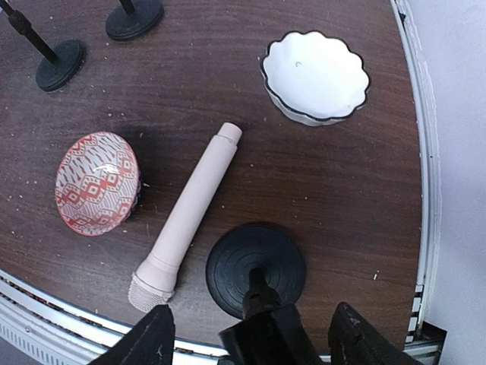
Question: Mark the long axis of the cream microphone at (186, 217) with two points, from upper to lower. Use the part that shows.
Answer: (234, 125) and (142, 311)

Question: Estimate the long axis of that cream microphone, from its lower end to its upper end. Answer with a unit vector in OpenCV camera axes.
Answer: x=0.42, y=-0.87, z=0.24

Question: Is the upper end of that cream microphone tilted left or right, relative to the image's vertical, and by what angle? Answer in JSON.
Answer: {"direction": "right", "degrees": 26}

